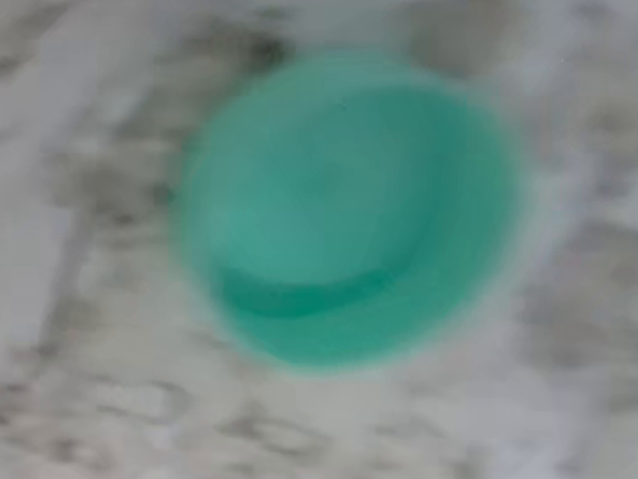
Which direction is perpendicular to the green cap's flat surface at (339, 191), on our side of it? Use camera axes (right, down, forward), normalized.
(0.45, 0.47, -0.76)
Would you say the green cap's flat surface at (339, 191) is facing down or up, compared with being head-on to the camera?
down
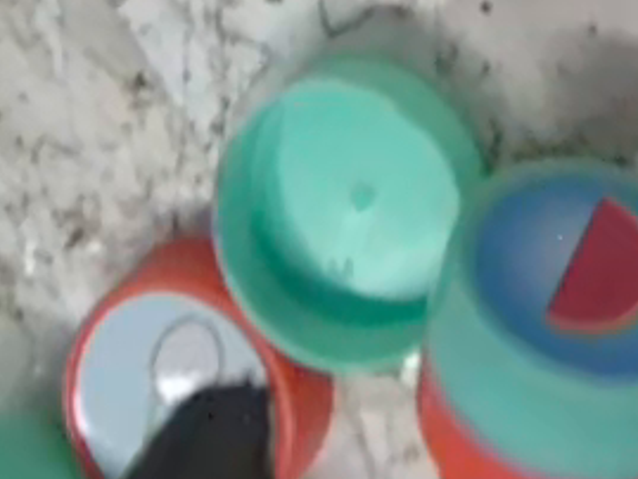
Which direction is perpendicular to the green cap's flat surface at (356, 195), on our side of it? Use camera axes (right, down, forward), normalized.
(-0.38, 0.53, -0.75)
